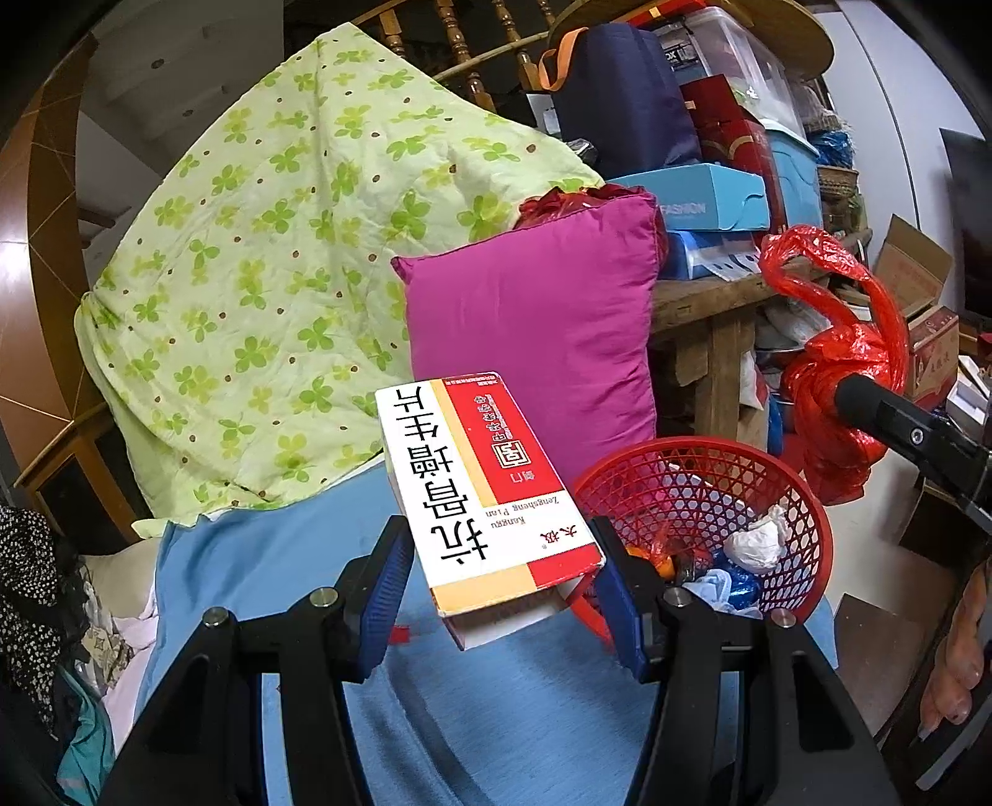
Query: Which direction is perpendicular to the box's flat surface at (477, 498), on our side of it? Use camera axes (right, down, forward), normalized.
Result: [0.18, -0.74, -0.65]
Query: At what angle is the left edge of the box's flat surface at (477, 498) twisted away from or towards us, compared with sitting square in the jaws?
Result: 10° towards
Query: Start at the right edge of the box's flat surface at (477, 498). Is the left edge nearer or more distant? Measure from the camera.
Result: nearer
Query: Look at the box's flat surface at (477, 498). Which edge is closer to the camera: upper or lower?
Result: lower
